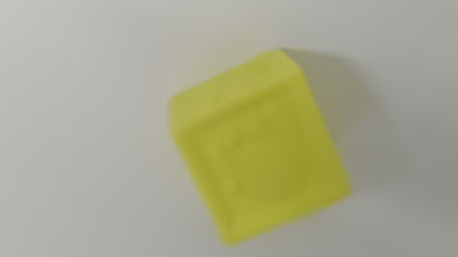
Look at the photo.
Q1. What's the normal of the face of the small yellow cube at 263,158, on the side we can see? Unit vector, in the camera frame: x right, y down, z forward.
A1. [0.03, 0.22, -0.97]

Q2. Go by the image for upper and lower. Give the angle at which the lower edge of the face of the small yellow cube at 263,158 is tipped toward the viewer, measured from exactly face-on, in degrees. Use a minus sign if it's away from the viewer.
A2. -15

